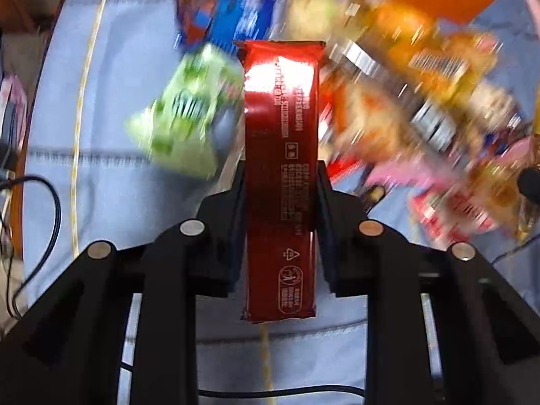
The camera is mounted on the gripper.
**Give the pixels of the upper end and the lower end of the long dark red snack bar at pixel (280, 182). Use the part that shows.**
(279, 40) and (281, 322)

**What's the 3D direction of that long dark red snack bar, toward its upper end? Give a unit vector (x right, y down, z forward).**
x=-0.01, y=-0.95, z=-0.30

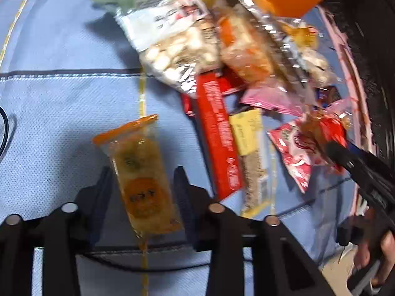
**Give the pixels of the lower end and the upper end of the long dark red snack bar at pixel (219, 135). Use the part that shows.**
(230, 198) and (202, 73)

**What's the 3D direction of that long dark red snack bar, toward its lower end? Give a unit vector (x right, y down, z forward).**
x=0.24, y=0.94, z=0.24

